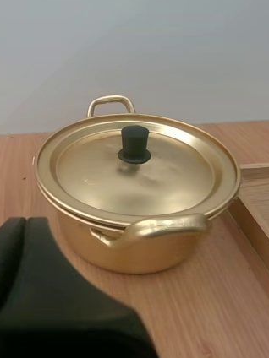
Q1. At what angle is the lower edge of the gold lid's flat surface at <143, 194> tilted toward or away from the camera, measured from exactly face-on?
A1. Toward by 51 degrees.

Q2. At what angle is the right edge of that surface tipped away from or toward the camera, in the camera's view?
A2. Away by 8 degrees.

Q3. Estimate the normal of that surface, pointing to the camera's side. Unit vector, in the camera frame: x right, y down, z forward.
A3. (0.07, -0.80, -0.59)

